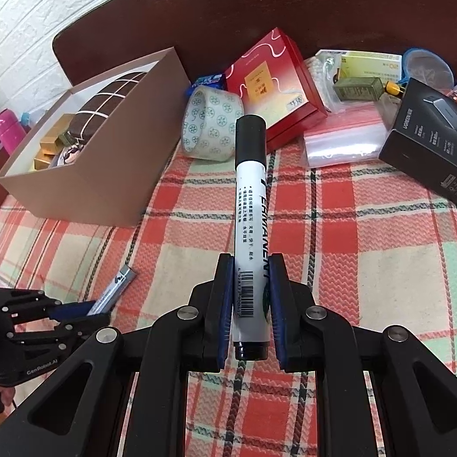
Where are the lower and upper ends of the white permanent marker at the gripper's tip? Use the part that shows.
<252, 360> and <250, 115>
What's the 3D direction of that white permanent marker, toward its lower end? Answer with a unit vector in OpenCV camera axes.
(-0.03, 0.94, -0.34)
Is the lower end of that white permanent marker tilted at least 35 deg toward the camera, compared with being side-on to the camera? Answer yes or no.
no
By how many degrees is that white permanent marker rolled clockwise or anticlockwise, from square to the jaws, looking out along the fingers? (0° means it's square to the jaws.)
anticlockwise by 1 deg
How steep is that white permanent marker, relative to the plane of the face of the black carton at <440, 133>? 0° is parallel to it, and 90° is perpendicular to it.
1 deg
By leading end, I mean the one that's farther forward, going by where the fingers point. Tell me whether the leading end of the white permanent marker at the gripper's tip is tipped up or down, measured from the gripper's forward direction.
up
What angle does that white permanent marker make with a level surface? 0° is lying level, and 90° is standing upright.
12 deg
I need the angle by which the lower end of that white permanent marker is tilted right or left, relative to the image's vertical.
0 deg
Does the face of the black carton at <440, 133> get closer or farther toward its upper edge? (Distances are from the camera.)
farther
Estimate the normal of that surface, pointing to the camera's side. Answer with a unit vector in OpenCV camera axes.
(-0.15, -0.35, -0.93)
